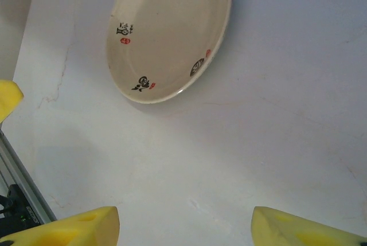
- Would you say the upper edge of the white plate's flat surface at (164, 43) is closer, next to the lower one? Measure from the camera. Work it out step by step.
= Normal (right, down, forward): [-0.56, -0.12, -0.82]
Result: no
